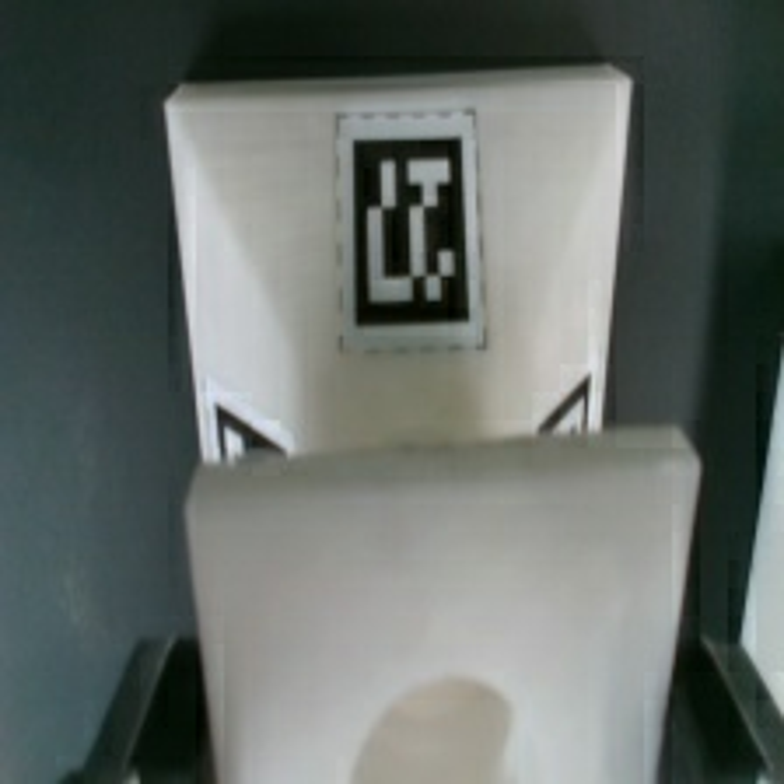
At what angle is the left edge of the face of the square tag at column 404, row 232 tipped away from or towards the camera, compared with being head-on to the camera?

4 deg towards.

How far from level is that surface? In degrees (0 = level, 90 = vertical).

15 deg.

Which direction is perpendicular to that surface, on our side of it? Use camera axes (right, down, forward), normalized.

x=0.05, y=0.17, z=-0.98

